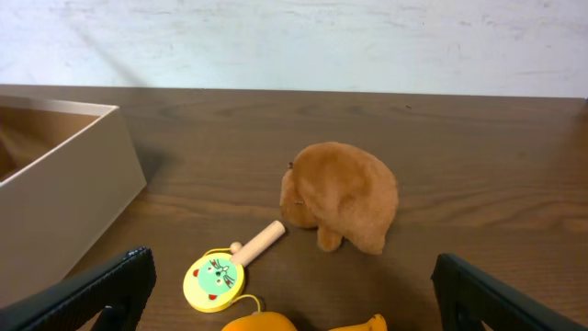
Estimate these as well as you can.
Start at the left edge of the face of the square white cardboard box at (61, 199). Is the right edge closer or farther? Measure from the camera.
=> farther
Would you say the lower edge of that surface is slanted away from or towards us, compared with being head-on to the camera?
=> away from us
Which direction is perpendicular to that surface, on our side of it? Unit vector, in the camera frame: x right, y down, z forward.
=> [0.99, 0.13, -0.11]
